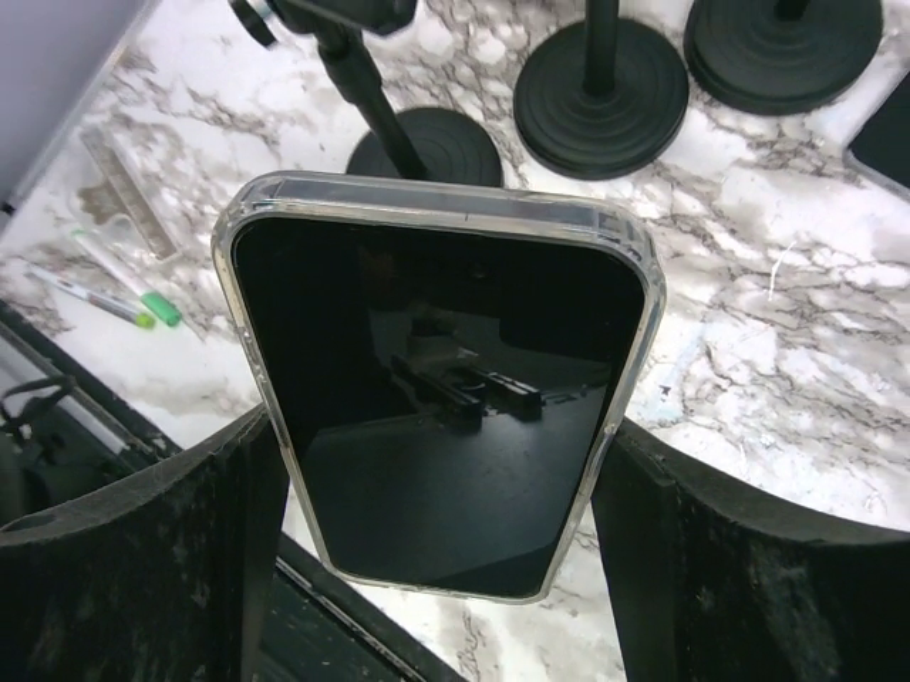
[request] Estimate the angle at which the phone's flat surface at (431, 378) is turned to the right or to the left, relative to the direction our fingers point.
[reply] 7 deg to the left
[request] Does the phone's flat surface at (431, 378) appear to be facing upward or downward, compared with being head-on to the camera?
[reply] Downward
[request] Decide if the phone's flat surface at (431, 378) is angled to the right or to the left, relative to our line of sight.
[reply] To the left
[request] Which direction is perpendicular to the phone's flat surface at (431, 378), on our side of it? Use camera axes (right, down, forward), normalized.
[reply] (-0.12, 0.68, -0.73)
